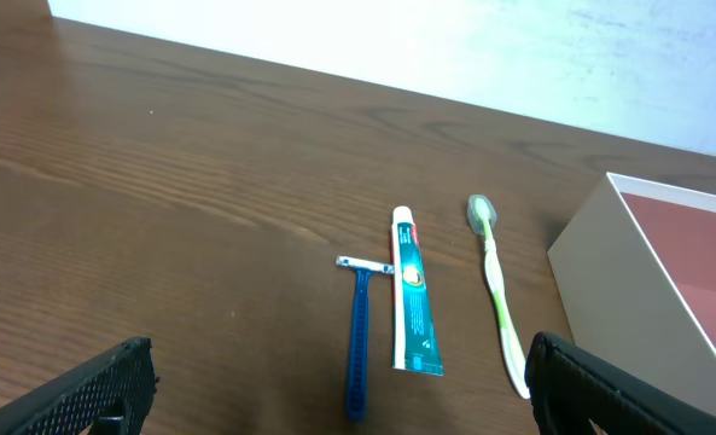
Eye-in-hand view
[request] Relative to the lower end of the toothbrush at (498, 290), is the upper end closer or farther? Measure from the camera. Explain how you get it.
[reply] Ends: upper (477, 194); lower (521, 398)
Axis, lower to upper (right, down, forward): x=0.05, y=-0.73, z=0.69
Result: farther
